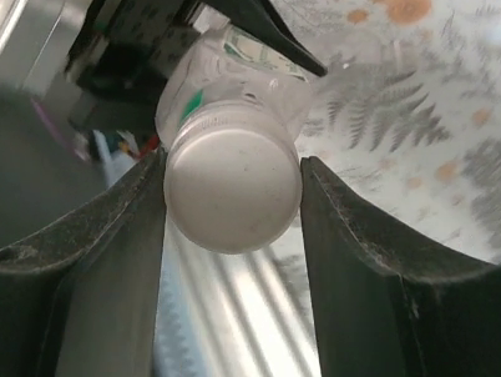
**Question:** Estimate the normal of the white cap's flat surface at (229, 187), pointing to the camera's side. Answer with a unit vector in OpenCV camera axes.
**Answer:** x=0.05, y=0.41, z=-0.91

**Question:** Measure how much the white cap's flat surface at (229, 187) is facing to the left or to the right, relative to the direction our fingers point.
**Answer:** 2° to the right

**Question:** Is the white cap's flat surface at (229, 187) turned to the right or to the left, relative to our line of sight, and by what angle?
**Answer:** 0°

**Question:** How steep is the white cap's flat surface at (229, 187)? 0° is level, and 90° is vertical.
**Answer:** 56°

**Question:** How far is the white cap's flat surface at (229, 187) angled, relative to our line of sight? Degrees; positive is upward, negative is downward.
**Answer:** -24

